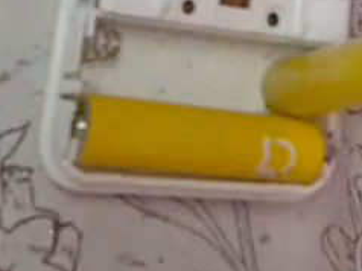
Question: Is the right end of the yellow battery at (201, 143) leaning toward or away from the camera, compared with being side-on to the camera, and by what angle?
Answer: Away by 22°.

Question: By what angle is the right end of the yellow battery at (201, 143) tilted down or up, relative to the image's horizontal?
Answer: Down by 6°.

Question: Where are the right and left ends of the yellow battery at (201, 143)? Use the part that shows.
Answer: (326, 157) and (72, 130)

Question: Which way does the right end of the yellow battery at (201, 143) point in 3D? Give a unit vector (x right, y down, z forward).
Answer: [0.93, 0.12, 0.35]

